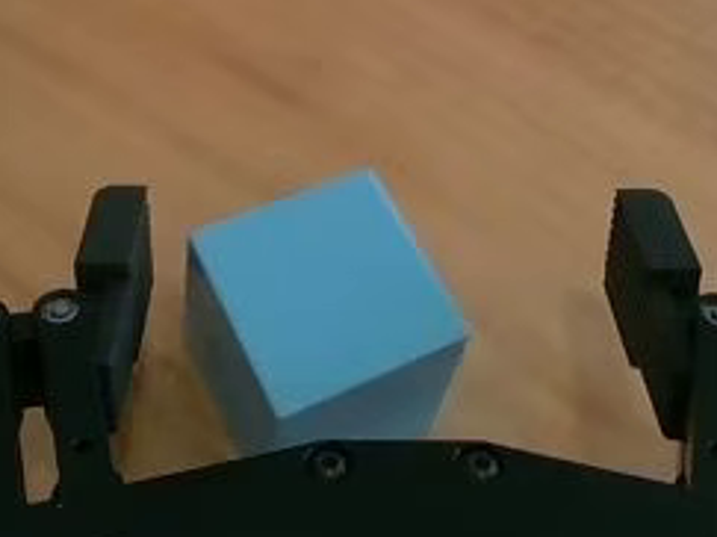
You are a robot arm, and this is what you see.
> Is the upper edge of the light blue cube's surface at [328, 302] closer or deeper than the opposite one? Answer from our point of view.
Deeper.
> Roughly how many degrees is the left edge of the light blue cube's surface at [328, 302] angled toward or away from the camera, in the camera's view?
Toward the camera by 7 degrees.
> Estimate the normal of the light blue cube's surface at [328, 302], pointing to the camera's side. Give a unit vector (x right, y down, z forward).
[0.12, -0.51, -0.85]
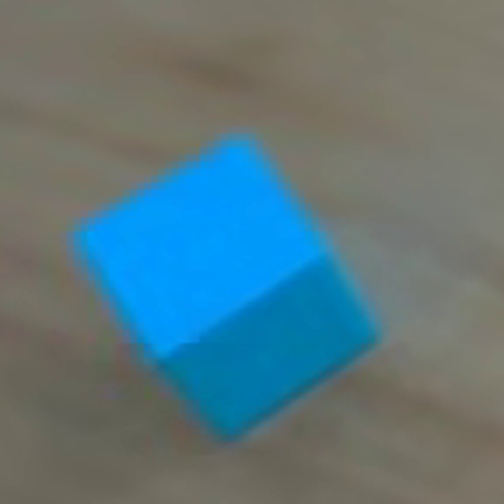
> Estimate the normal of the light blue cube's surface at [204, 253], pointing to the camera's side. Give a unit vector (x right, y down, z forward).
[-0.34, -0.50, -0.80]
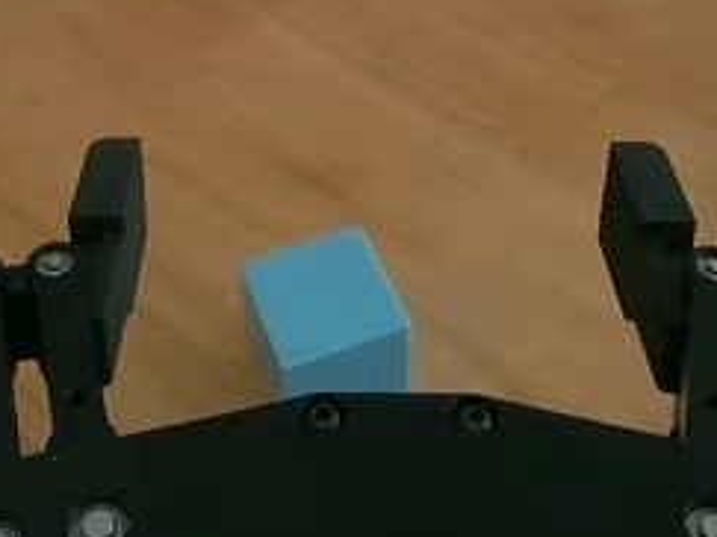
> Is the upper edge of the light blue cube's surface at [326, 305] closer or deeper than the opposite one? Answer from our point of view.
Deeper.
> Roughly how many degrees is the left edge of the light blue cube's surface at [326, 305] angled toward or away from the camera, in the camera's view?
Away from the camera by 4 degrees.
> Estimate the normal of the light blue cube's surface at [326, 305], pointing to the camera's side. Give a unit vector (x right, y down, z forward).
[-0.04, -0.62, -0.78]
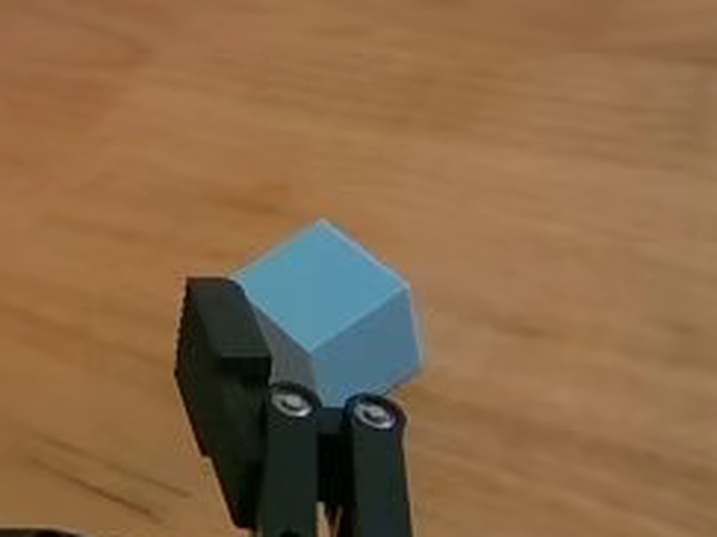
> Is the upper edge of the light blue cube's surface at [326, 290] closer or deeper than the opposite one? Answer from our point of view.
Deeper.
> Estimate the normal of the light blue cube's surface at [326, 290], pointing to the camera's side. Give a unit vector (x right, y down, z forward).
[-0.11, -0.66, -0.75]
